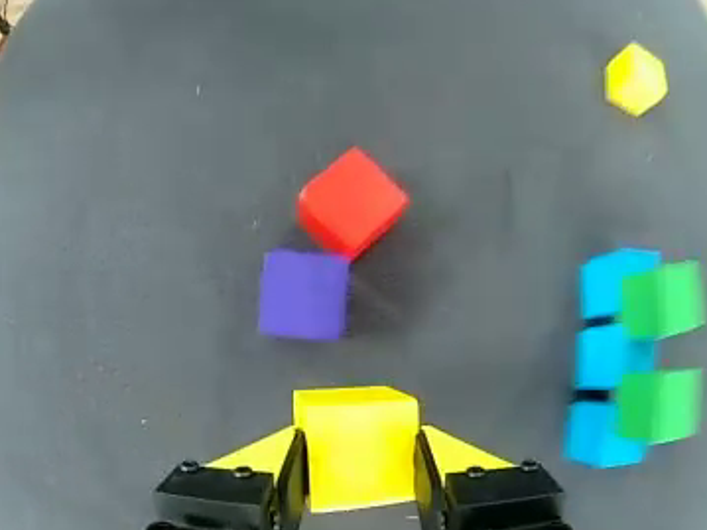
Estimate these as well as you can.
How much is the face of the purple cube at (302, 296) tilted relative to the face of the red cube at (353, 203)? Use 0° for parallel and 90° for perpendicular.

2°

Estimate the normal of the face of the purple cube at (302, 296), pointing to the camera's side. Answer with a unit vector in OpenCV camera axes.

(0.14, -0.18, -0.97)

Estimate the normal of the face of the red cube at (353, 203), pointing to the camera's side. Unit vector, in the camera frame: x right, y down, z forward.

(0.11, -0.19, -0.97)

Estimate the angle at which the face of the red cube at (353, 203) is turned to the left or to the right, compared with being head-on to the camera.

7° to the right

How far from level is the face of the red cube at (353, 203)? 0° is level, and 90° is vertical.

1°

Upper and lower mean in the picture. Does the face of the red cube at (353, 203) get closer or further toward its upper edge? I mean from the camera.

further

